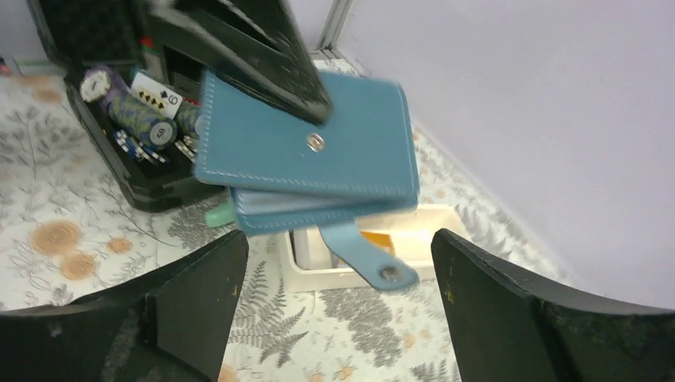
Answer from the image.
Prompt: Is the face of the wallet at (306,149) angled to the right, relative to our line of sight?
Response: Yes

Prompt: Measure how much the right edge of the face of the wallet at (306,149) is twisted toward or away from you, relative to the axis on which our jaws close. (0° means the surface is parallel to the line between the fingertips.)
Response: 21 degrees away

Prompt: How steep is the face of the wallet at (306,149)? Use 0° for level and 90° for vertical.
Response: 19 degrees

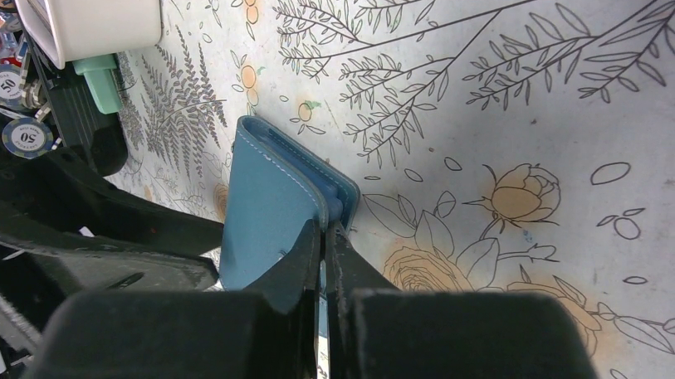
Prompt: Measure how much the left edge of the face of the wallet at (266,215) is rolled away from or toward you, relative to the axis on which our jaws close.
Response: 47 degrees away

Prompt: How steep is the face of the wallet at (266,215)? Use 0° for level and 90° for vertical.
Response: 5 degrees

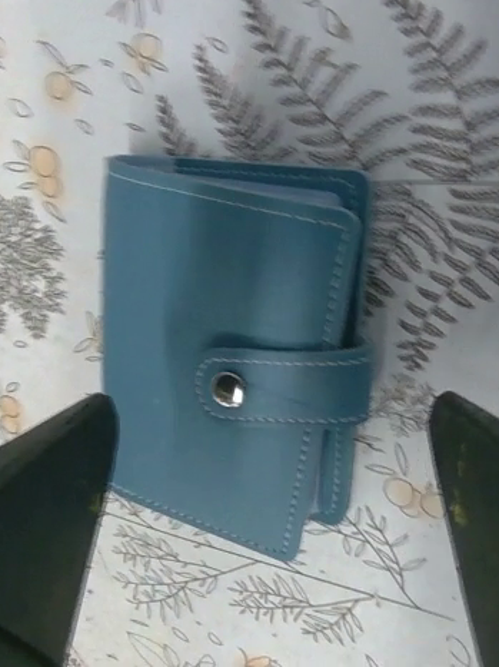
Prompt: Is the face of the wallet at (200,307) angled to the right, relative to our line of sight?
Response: No

